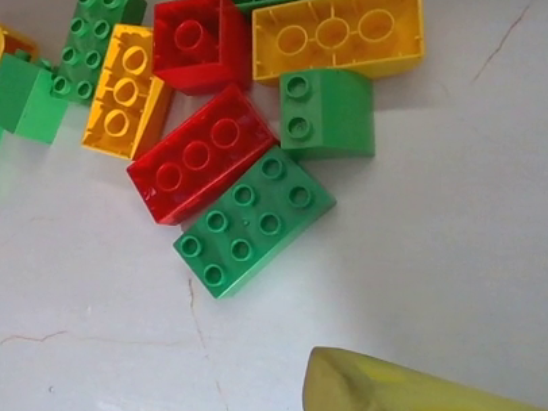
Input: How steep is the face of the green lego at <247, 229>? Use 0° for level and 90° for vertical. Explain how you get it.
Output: Normal (right, down, forward): [-0.25, -0.09, -0.97]
Up: [-0.26, -0.08, -0.96]
Result: 1°
